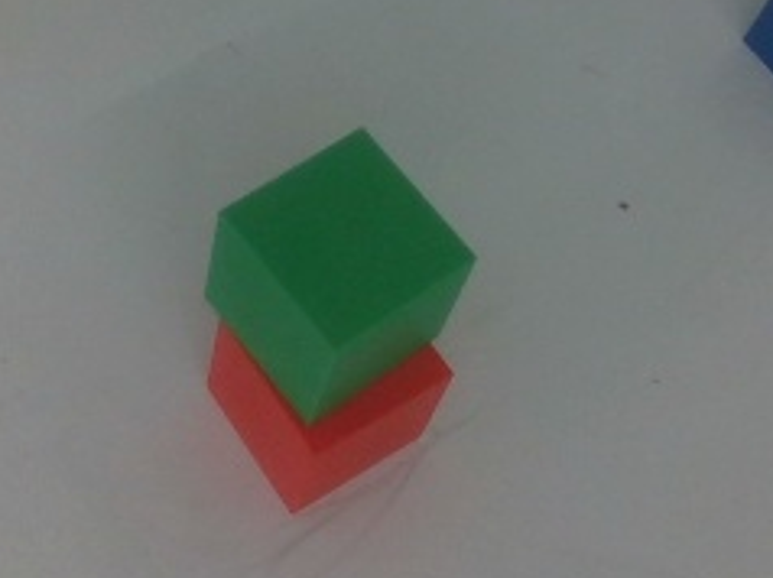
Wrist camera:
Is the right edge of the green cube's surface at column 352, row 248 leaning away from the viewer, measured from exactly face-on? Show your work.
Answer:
Normal (right, down, forward): (0.16, -0.35, -0.92)
Result: Yes.
